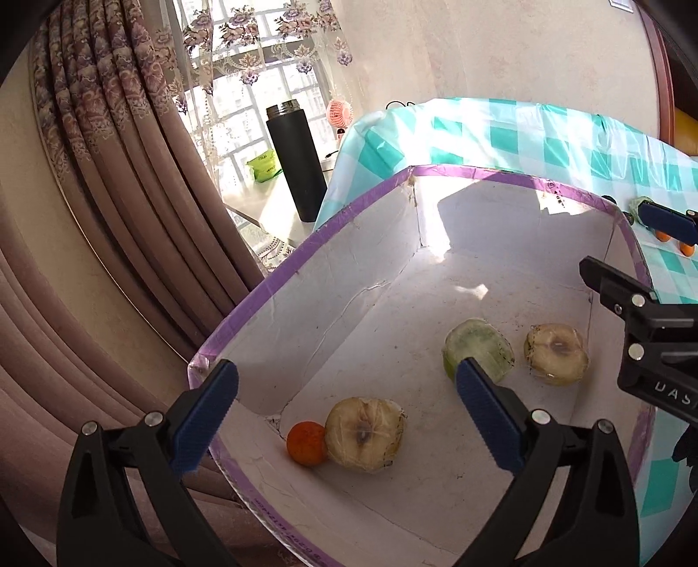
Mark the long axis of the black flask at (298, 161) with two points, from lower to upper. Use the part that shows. (315, 221) and (282, 102)
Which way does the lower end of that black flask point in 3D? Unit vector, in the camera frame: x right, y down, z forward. x=0.21, y=0.82, z=0.53
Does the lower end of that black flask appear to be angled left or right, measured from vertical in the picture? right
